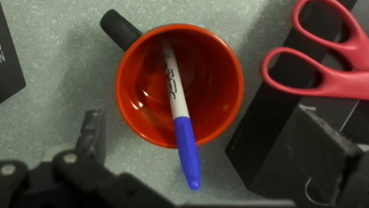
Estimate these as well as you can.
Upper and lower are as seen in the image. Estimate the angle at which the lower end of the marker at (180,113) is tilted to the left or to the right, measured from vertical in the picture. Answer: Right by 11 degrees.
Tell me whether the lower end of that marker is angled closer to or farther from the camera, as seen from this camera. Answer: Closer.
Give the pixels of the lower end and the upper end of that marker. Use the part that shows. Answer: (194,189) and (166,40)
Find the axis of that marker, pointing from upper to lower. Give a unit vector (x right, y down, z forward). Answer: (0.16, 0.84, -0.52)
